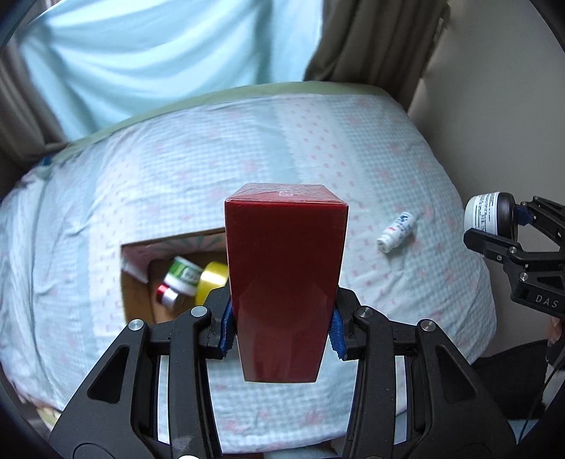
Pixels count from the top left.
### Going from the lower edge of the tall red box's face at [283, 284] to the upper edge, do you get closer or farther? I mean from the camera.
closer

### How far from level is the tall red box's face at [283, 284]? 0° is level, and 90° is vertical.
38 deg

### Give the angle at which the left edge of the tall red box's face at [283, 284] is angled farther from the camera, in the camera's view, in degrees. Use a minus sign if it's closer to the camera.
-1

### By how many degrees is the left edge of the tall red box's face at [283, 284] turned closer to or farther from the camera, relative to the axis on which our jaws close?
0 deg

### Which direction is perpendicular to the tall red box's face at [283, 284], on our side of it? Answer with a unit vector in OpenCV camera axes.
(0.01, 0.31, -0.95)

